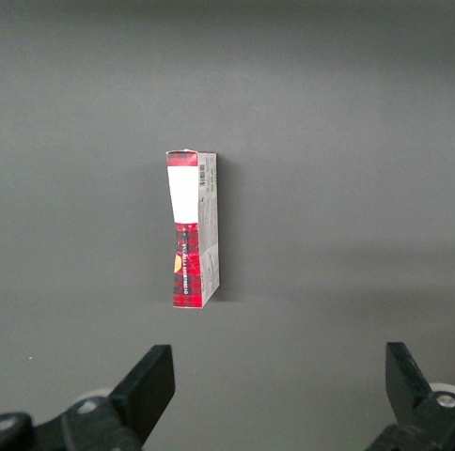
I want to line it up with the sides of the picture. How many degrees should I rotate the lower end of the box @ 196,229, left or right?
0 degrees.
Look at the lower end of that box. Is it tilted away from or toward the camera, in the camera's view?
Away from the camera.
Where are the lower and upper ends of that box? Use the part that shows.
196,308 and 195,150
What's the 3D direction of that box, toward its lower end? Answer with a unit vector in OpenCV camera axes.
(-0.01, 0.99, 0.14)
